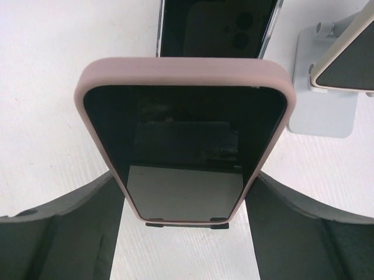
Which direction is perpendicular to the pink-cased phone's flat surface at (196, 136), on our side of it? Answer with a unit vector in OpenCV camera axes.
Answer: [-0.01, 0.80, -0.60]
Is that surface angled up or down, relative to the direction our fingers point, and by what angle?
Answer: 3 degrees down
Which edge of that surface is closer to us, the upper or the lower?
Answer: The upper edge
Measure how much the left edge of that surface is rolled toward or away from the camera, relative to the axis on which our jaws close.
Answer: 1 degree away from the camera
